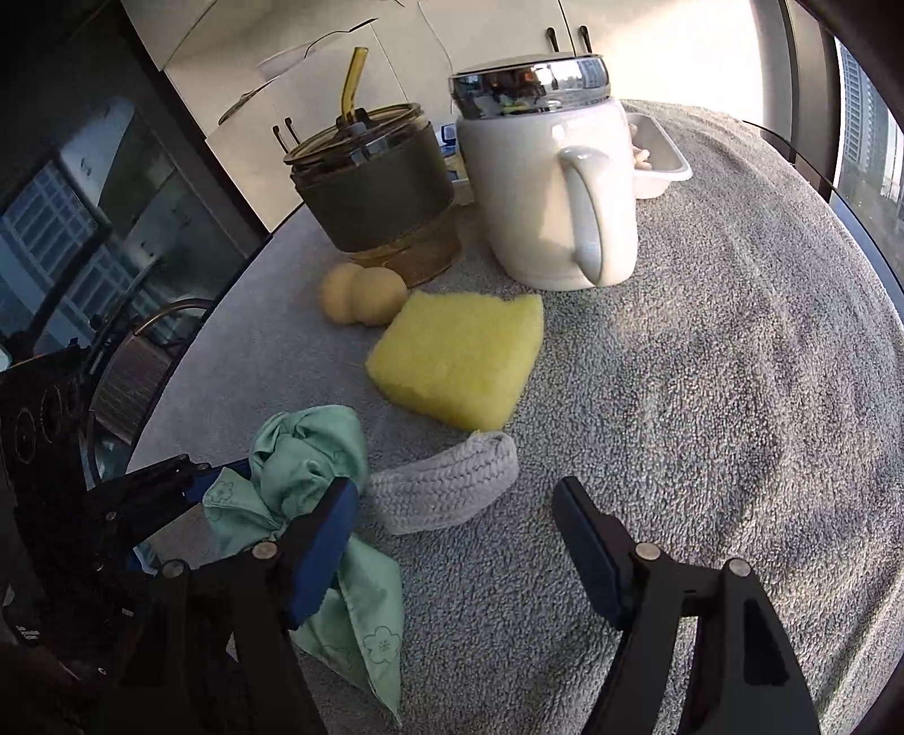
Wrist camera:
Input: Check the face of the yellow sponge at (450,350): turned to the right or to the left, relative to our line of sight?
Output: Left.
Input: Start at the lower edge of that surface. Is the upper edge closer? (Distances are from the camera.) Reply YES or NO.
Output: NO
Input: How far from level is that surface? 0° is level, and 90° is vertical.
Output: 3 degrees.
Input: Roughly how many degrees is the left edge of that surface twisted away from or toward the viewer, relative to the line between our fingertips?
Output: 17 degrees away.
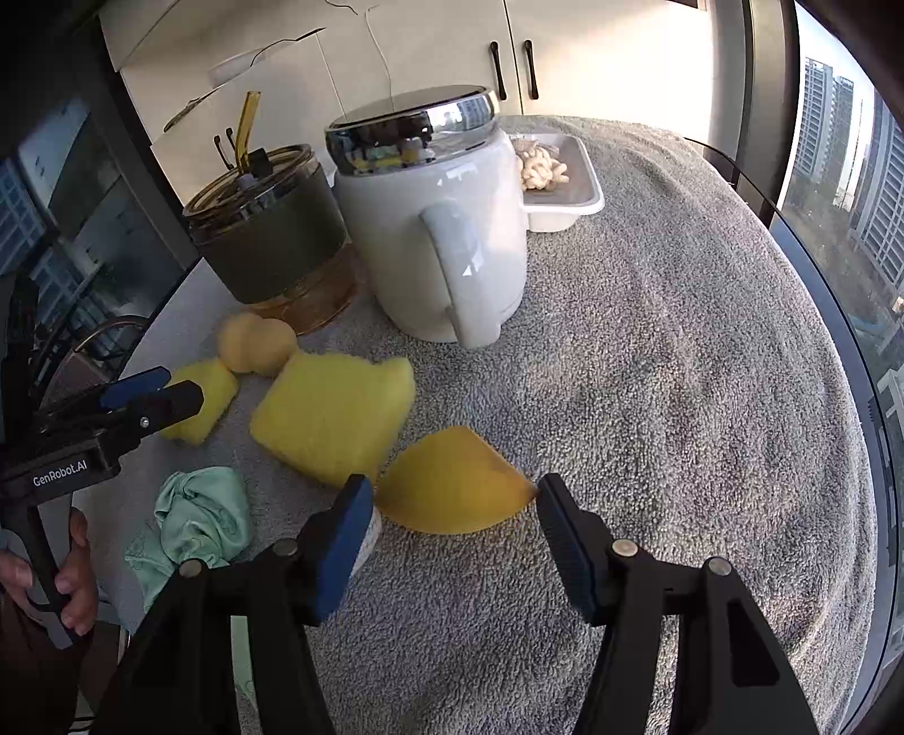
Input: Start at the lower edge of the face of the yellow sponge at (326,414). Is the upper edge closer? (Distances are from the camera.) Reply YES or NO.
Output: NO
